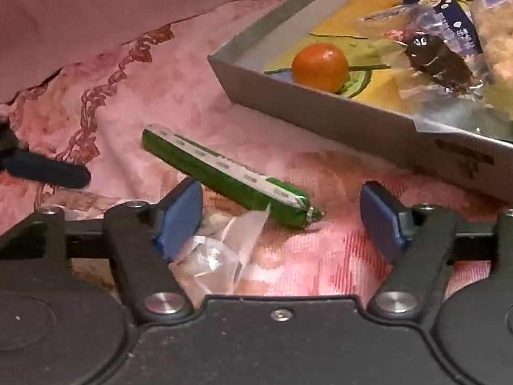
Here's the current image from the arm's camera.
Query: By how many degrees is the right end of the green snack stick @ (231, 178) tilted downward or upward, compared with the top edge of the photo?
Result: 26° down
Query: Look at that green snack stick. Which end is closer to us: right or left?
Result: right
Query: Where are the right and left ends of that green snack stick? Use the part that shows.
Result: (321, 220) and (142, 132)
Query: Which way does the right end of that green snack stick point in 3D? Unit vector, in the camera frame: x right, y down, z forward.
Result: x=0.70, y=0.34, z=-0.63
